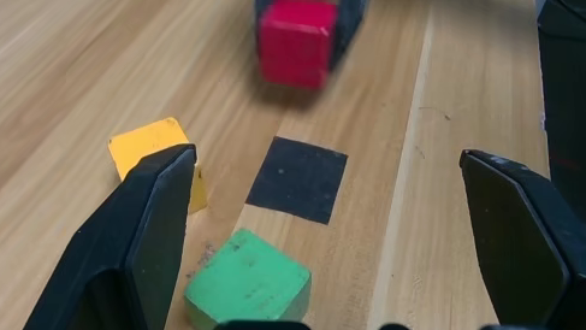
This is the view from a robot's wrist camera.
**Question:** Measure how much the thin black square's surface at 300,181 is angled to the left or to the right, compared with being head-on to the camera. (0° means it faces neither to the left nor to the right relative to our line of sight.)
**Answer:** 2 deg to the right.

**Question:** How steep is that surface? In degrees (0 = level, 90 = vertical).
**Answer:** 0 deg.

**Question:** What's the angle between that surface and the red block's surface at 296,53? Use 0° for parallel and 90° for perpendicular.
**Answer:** 83 deg.

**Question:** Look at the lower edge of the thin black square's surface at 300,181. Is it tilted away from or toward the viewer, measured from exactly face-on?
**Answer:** Toward the viewer.

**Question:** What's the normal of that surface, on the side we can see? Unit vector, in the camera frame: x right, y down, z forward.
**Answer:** [0.02, -0.64, -0.77]

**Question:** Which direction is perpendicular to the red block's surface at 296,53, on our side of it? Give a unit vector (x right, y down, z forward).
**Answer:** [-0.32, 0.65, -0.69]

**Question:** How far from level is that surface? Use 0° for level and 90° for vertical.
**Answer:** 84 deg.

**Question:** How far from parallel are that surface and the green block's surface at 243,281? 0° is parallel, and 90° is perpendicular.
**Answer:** 83 deg.

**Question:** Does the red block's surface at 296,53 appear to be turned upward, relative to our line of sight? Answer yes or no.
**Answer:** No.

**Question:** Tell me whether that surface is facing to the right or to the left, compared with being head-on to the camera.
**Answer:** To the left.

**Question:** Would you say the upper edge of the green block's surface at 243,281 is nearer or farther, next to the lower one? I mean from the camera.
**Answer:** Farther.

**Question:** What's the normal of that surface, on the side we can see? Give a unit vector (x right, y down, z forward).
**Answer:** [0.00, -0.63, -0.77]

